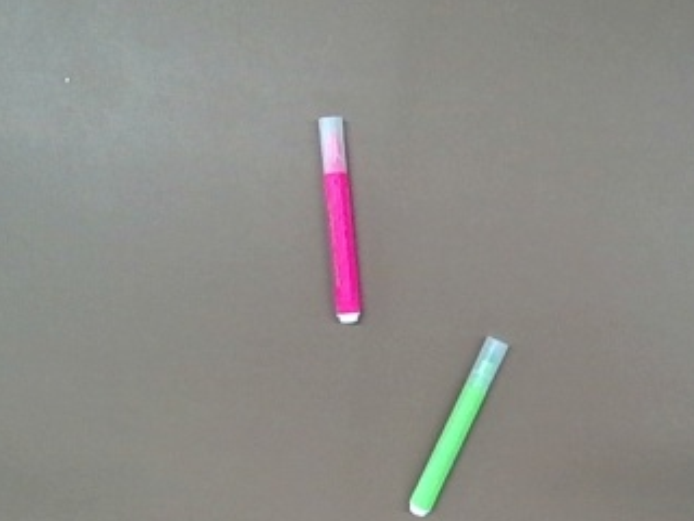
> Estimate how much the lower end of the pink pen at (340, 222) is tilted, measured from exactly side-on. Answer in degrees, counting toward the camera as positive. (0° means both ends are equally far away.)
2
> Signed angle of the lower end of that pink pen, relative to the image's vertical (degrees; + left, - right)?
-6
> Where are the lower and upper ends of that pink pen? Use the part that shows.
(350, 322) and (330, 117)
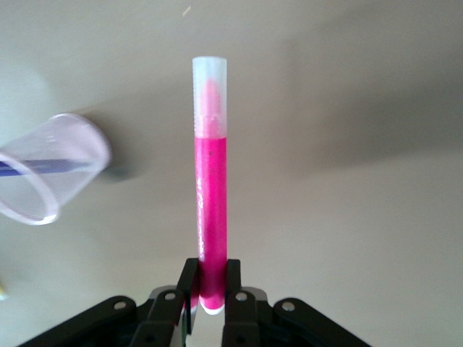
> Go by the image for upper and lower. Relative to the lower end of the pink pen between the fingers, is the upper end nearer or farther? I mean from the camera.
Nearer
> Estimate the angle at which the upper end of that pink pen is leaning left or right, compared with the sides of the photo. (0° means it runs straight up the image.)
1° left
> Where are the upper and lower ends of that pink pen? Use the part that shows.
(209, 56) and (212, 314)
